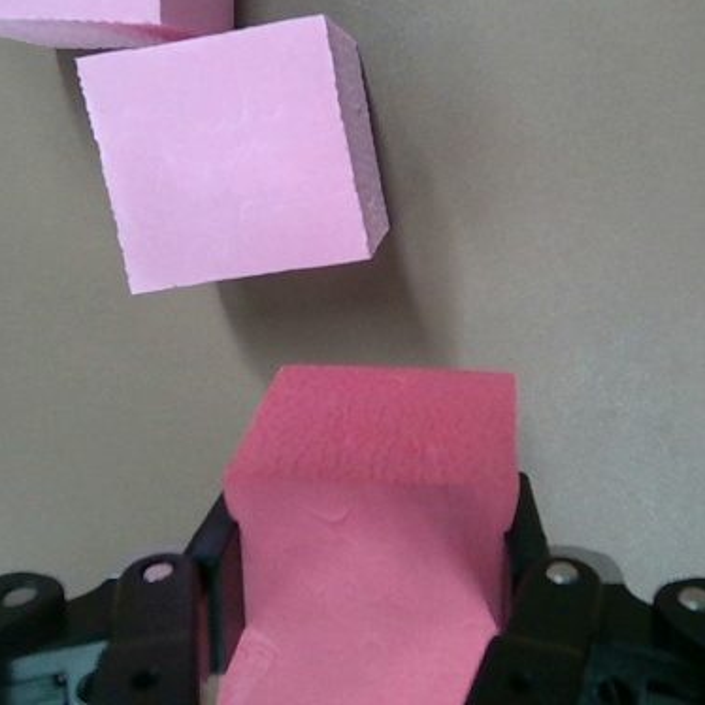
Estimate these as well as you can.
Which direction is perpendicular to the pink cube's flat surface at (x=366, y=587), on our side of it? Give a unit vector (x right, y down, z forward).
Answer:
(-0.16, 0.29, -0.94)
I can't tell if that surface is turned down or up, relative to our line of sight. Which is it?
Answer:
Down.
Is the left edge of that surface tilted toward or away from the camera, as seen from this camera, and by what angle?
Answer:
9° away.
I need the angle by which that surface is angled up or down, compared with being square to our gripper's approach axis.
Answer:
4° down.
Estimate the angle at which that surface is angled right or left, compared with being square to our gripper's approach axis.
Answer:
4° left.
